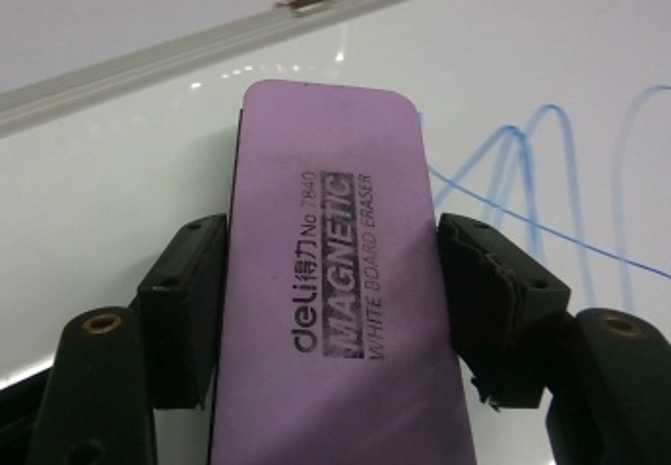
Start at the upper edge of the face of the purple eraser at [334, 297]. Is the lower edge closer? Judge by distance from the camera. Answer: yep
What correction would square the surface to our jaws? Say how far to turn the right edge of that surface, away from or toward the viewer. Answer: turn it toward the viewer by 5°
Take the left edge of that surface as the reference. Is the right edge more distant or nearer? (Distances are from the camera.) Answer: more distant
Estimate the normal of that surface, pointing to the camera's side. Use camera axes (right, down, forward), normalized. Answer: (0.17, -0.44, -0.88)
